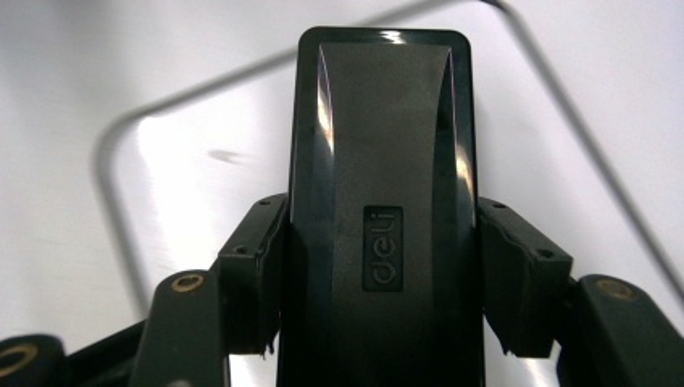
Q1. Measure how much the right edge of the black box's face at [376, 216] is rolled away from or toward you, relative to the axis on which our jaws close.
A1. 3° toward.

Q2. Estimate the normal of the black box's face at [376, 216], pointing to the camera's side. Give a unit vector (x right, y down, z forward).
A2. (-0.04, -0.20, -0.98)

